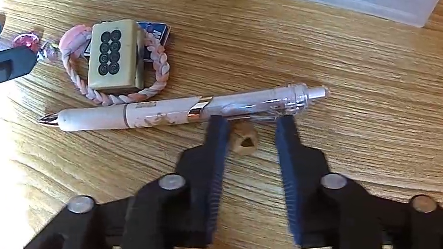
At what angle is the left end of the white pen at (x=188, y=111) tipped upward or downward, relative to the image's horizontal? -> 6 degrees downward
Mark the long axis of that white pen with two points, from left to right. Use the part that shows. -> (x=49, y=121) and (x=328, y=93)
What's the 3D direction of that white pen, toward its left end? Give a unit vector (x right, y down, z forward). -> [-0.99, 0.12, 0.07]
